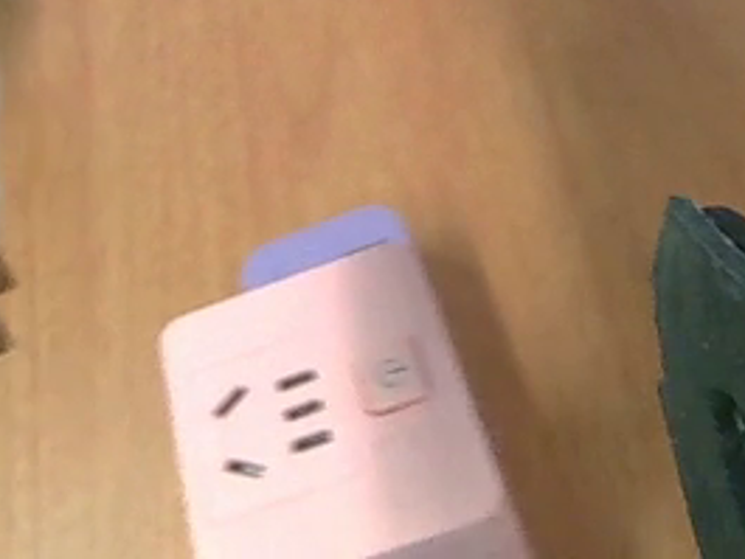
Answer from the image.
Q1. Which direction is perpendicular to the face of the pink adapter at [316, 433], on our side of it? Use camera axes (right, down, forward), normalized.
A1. (-0.21, -0.45, -0.87)

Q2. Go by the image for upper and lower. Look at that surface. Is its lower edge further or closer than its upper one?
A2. closer

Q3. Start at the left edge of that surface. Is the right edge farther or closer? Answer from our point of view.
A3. closer

